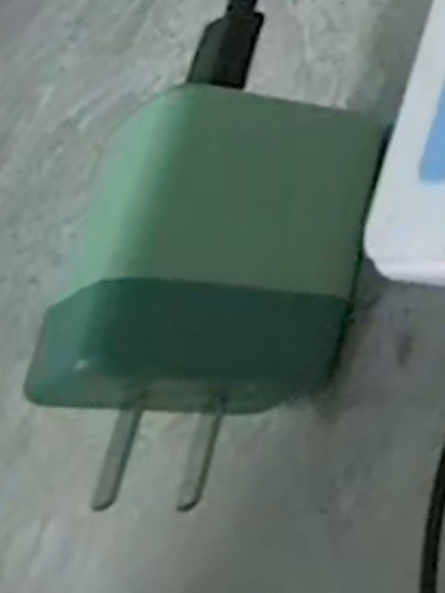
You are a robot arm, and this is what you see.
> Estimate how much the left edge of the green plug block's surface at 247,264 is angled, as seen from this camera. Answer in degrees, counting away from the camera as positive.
-23
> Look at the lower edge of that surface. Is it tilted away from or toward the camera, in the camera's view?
toward
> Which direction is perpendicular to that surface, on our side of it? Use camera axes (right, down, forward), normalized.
[0.38, -0.15, -0.91]
